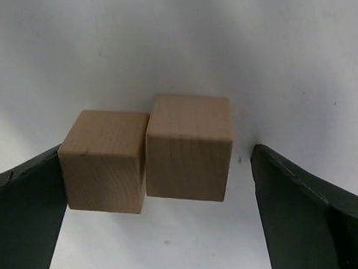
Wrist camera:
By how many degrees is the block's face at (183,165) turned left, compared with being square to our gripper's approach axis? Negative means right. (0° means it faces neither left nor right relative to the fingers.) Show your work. Normal (right, down, forward): (-0.06, 0.56, -0.83)
Fingers: (0.00, -0.81, 0.58)
Result: 4
